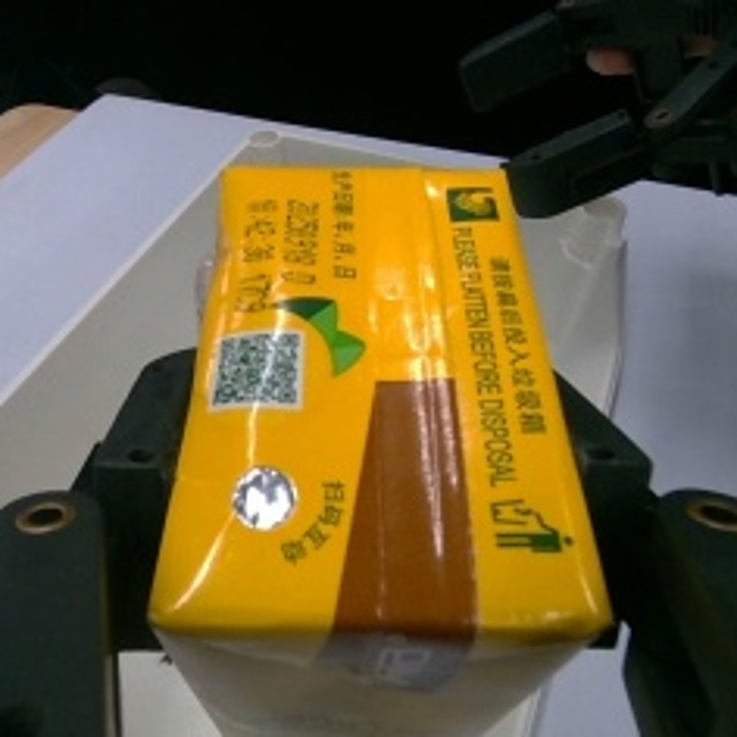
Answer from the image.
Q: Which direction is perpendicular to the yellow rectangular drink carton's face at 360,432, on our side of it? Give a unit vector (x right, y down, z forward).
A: [0.09, -0.55, -0.83]
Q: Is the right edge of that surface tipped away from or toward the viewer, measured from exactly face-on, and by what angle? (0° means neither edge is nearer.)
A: away from the viewer by 5 degrees
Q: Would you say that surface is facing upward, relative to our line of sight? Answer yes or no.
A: yes
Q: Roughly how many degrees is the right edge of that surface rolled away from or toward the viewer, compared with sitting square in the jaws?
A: toward the viewer by 2 degrees
